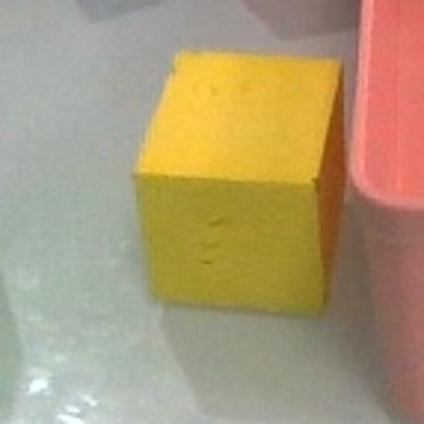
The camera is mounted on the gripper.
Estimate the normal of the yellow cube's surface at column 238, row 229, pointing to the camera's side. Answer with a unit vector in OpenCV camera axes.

[-0.19, 0.74, -0.64]

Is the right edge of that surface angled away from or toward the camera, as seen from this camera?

toward the camera

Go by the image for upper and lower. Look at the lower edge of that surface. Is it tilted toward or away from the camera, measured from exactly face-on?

away from the camera

